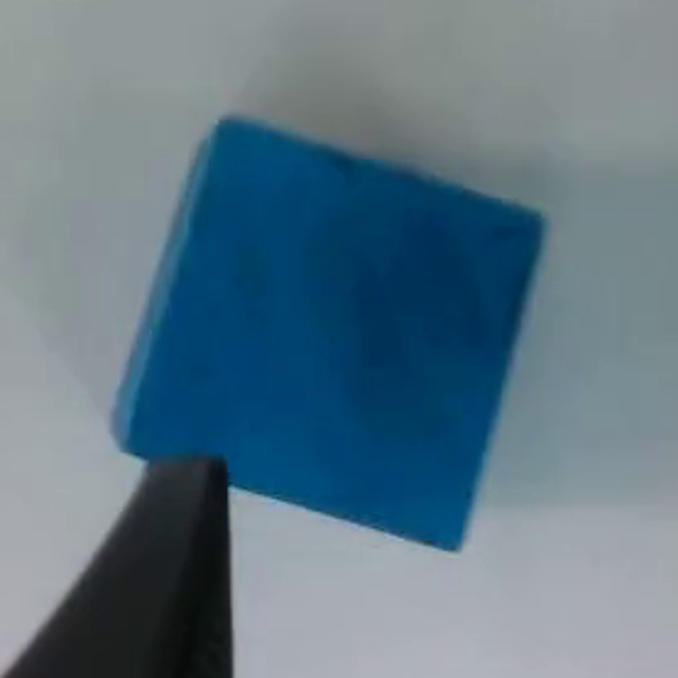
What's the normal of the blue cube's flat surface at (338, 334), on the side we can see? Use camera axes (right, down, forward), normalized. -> (0.16, 0.01, -0.99)
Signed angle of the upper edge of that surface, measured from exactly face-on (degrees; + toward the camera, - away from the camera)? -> 0
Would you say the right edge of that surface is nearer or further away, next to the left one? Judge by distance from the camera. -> Further away
